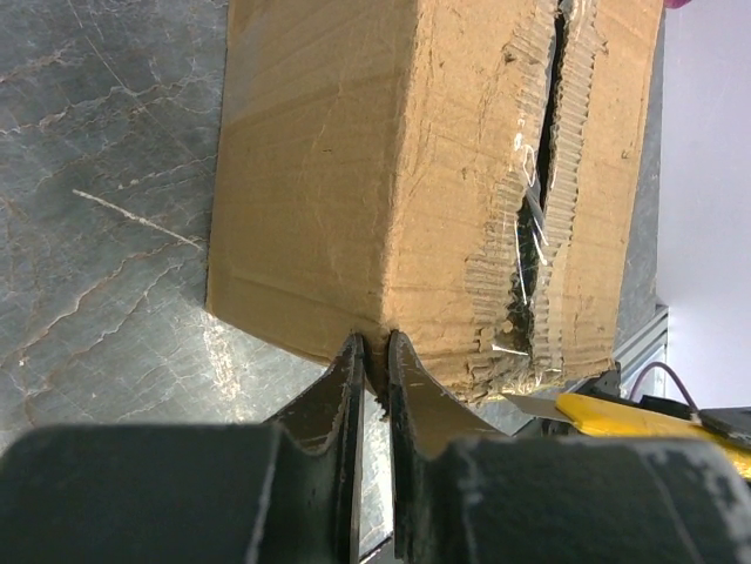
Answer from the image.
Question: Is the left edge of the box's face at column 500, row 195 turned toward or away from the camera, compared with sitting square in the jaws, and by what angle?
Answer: 38 deg toward the camera

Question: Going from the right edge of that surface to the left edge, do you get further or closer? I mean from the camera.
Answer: closer

